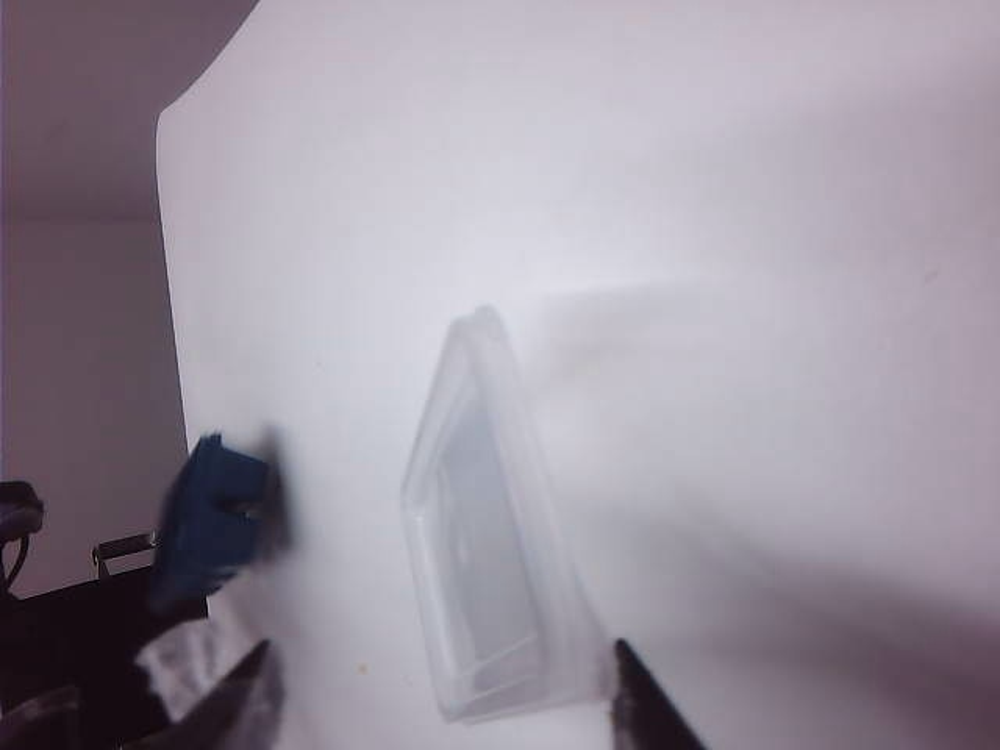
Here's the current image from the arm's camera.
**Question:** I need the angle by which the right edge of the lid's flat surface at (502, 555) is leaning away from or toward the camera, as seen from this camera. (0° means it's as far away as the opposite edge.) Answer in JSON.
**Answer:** {"direction": "toward", "degrees": 59}

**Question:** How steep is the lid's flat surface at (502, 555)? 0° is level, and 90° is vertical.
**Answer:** 1 deg.

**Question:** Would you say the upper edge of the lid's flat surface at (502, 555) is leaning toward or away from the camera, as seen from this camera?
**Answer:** Toward.

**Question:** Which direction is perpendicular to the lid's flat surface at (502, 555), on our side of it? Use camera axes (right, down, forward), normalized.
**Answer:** x=-0.84, y=0.09, z=-0.54

